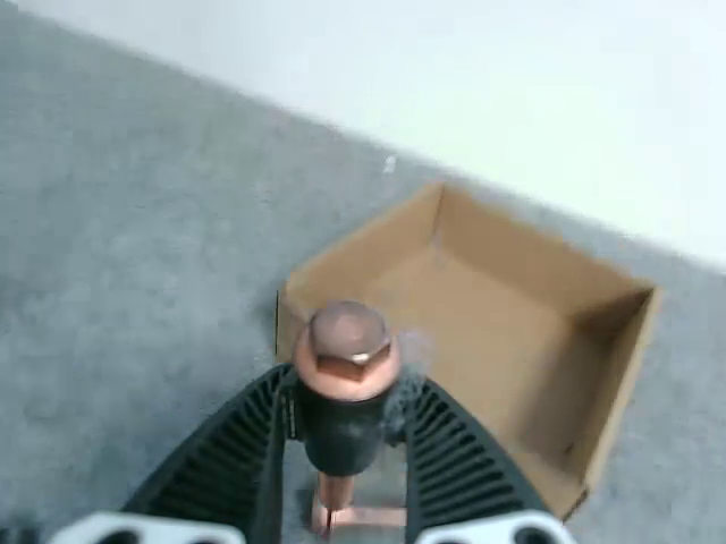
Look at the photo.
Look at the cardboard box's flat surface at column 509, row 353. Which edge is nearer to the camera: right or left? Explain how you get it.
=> Normal (right, down, forward): [0.15, -0.75, -0.64]
Result: left
